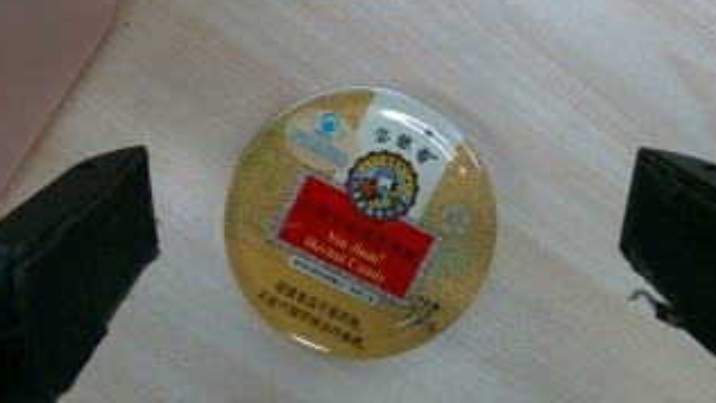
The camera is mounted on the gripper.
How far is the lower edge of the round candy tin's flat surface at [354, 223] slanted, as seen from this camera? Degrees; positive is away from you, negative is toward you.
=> 12
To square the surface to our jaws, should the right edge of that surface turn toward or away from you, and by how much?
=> Turn it 1° toward me
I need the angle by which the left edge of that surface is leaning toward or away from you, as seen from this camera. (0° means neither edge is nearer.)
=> 3° toward
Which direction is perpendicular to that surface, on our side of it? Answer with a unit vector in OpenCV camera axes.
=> x=0.06, y=0.17, z=-0.98
